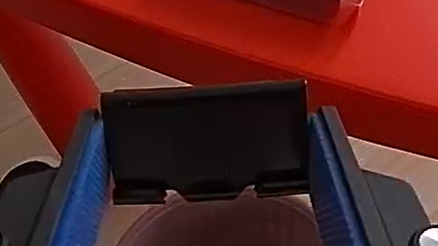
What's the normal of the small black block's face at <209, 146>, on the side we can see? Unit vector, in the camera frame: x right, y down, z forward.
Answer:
[-0.04, 0.05, -1.00]
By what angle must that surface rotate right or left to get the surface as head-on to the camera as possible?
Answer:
turn it right by 3 degrees
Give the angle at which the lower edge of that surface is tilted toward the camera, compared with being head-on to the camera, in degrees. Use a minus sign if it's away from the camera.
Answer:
-5
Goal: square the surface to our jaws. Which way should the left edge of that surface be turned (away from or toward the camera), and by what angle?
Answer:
turn it toward the camera by 4 degrees
